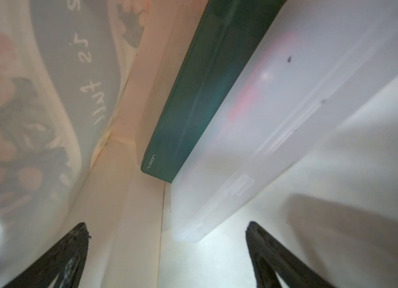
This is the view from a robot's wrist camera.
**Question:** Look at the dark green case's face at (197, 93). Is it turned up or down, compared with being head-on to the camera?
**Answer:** Down

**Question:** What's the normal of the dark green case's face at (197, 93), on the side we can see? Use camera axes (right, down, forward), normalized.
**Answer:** (0.09, 0.56, -0.82)

